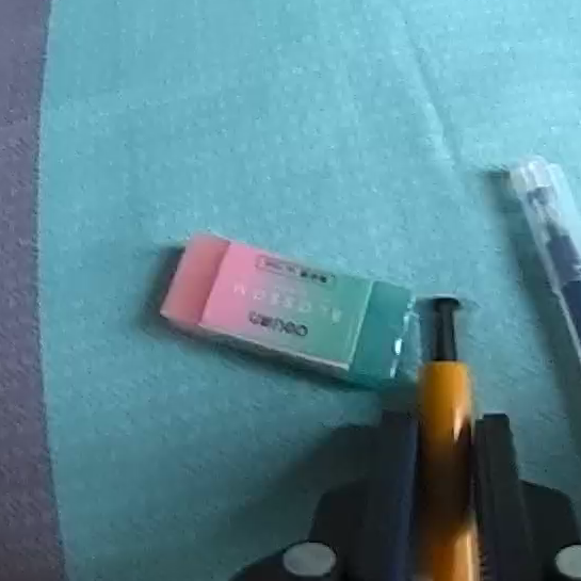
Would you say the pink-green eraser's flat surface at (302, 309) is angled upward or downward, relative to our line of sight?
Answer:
Up.
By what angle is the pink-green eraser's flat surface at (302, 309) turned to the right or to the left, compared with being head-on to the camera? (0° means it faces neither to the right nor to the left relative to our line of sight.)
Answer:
2° left.
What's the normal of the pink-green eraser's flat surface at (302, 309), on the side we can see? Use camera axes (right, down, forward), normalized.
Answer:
(-0.05, -0.35, -0.94)
